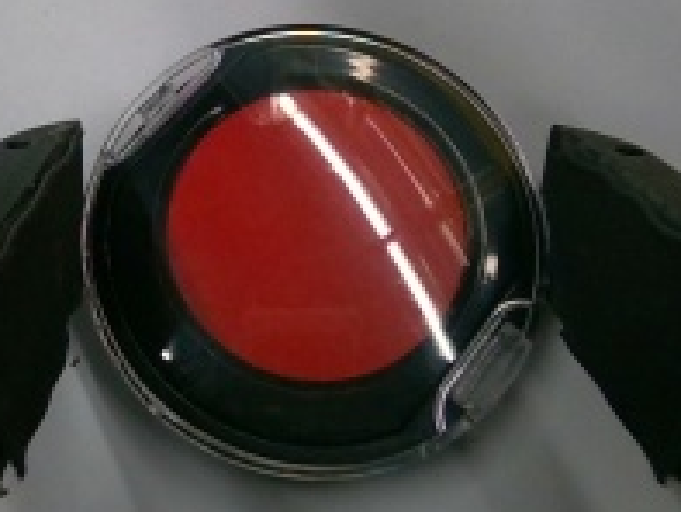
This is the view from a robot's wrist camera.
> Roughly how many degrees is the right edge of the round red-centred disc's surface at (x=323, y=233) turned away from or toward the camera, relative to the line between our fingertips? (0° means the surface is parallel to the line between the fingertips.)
toward by 2 degrees
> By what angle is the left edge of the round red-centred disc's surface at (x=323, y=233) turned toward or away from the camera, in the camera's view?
toward by 4 degrees
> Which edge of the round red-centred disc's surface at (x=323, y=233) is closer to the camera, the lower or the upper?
lower
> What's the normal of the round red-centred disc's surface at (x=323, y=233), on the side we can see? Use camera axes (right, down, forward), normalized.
[0.10, -0.12, -0.99]
